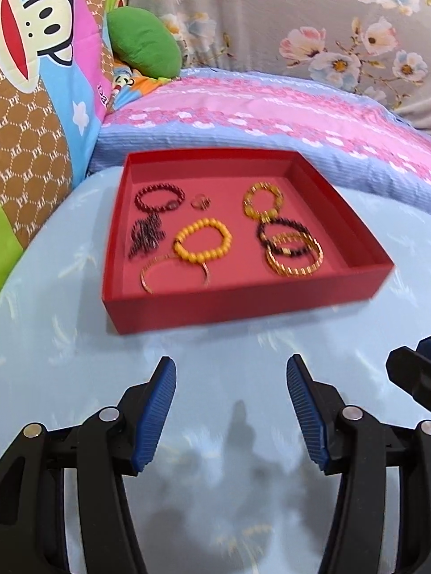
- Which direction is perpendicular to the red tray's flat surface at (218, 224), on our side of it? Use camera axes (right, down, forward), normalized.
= [0.05, -0.62, -0.78]
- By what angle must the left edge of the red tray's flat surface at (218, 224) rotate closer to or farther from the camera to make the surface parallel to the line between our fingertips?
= Turn it 4 degrees farther from the camera.
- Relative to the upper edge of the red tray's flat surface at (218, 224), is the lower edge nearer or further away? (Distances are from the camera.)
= Nearer.
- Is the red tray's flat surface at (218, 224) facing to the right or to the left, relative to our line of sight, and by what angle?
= 6 degrees right.
